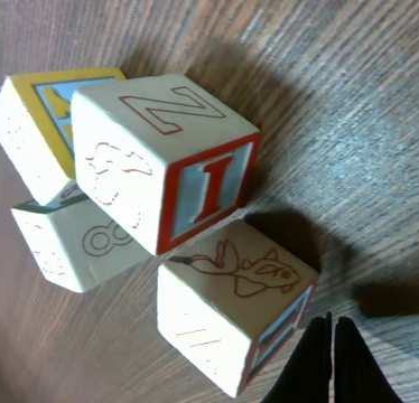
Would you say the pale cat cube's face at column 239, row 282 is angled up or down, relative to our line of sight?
Up.
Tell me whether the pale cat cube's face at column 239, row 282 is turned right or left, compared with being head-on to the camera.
Right.
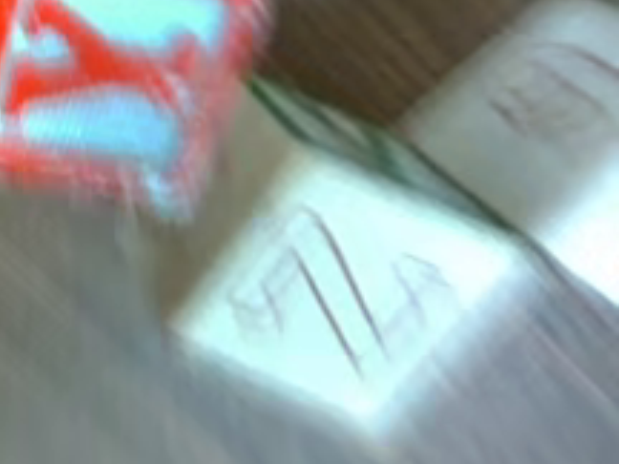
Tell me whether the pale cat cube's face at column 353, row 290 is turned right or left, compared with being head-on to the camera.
Right.
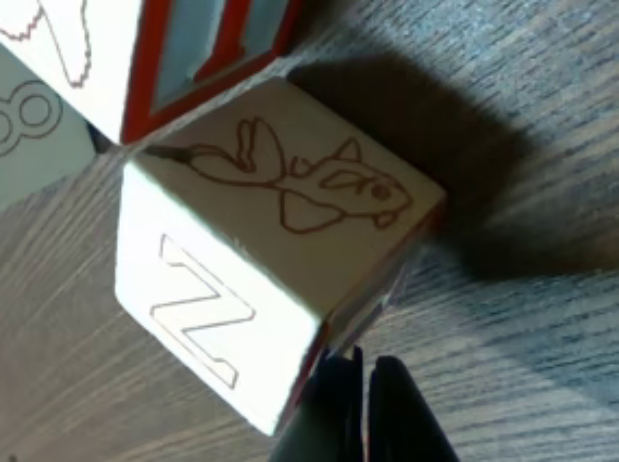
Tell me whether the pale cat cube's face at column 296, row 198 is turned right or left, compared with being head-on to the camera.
Right.
